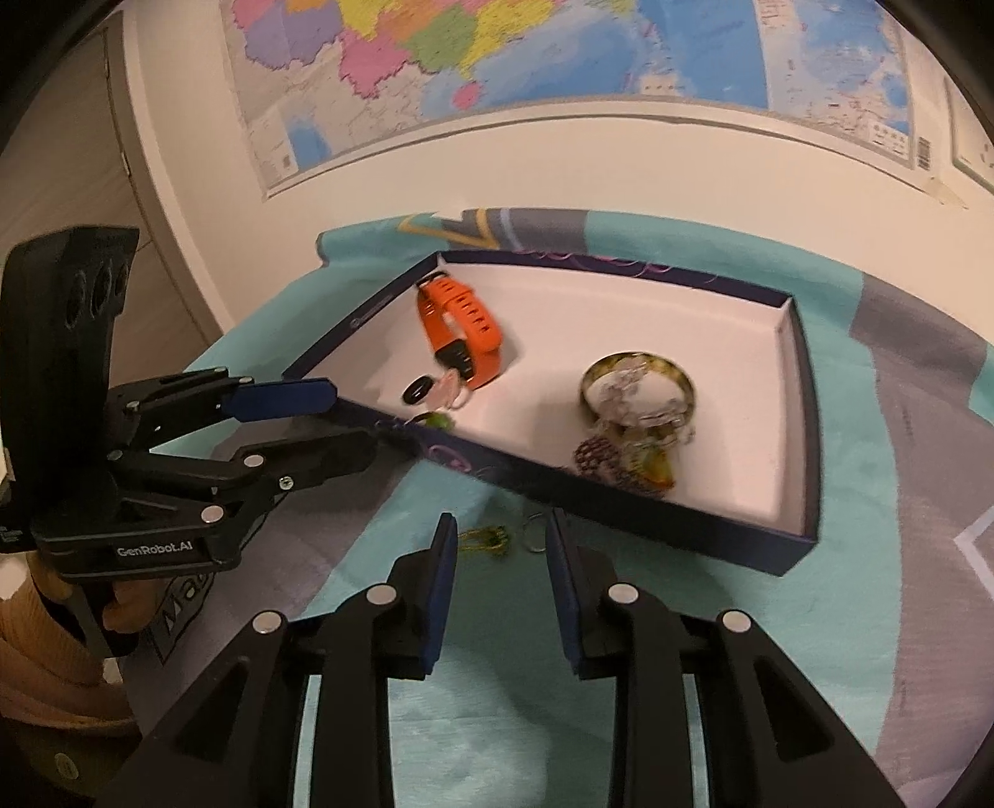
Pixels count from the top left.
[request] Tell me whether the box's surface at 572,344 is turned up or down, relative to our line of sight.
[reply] up
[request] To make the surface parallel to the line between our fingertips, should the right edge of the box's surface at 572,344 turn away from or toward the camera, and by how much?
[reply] turn it 11° away from the camera
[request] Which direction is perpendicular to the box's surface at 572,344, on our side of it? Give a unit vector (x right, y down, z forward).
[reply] x=-0.19, y=-0.70, z=-0.69
